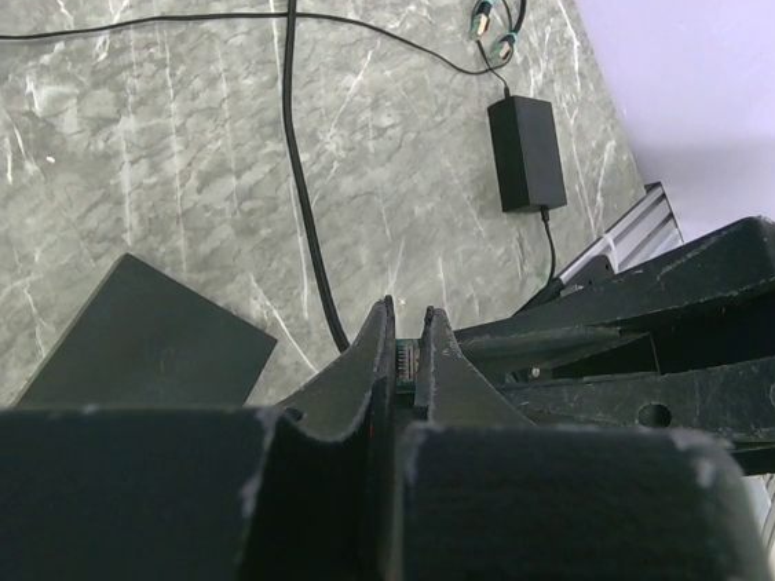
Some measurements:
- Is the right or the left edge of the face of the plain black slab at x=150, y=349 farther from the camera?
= The right edge
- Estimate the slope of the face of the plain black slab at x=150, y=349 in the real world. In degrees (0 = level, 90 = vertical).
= 1°
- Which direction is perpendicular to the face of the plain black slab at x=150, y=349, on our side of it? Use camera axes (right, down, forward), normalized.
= (0.58, -0.07, -0.81)
